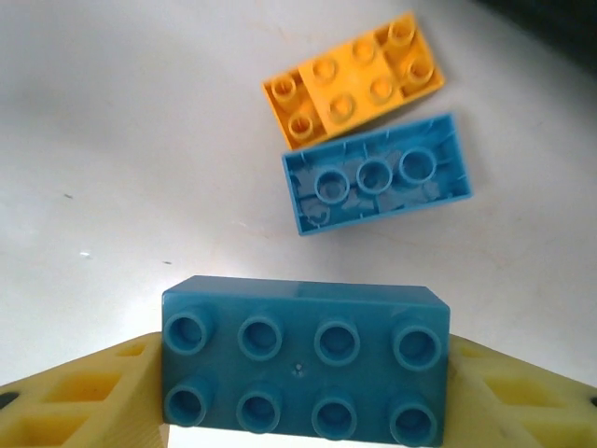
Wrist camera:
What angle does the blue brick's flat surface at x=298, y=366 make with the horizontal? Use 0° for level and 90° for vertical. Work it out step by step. Normal (right, down, forward): x=-0.08, y=0.00, z=-1.00
Up: x=-0.11, y=-0.02, z=-0.99
Result: 2 degrees
